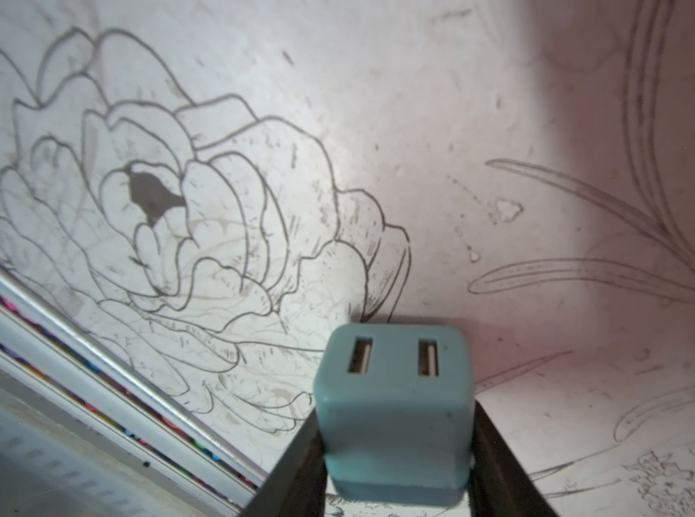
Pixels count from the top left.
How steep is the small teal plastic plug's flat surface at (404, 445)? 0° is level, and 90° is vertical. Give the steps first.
Normal (right, down, forward): x=-0.23, y=0.38, z=-0.89
Up: x=-0.24, y=0.52, z=-0.82
Result: 9°.
